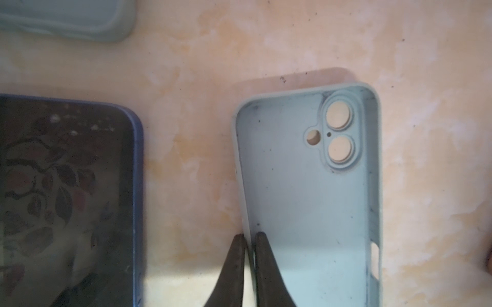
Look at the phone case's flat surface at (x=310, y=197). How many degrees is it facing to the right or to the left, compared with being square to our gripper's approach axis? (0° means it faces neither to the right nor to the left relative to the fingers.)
5 degrees to the right
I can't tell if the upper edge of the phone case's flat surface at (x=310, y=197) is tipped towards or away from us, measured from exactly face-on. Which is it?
Towards us
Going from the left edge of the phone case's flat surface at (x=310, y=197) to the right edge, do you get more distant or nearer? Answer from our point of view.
More distant
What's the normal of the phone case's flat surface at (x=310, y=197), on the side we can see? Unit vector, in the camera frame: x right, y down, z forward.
x=0.07, y=0.16, z=-0.98
